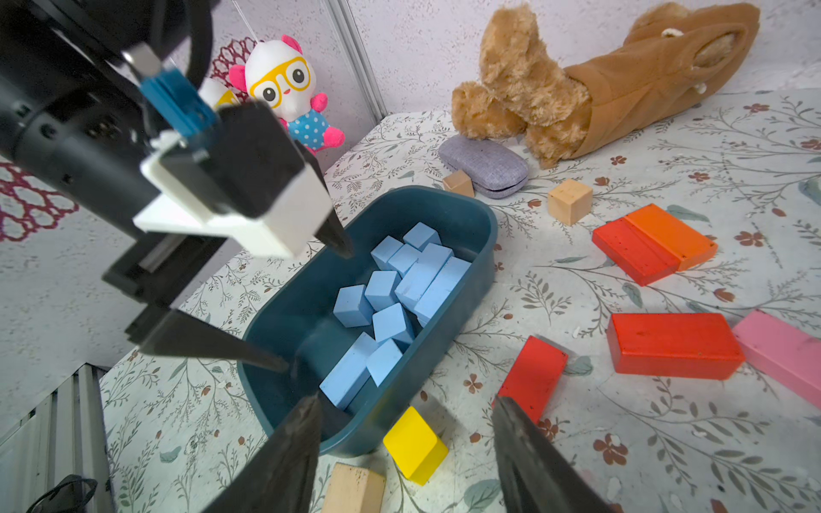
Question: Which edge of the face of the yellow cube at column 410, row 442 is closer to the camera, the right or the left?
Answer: The right edge.

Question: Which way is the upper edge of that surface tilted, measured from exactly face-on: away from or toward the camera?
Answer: Away.

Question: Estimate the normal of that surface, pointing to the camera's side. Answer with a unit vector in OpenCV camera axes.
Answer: (-0.33, -0.65, -0.69)

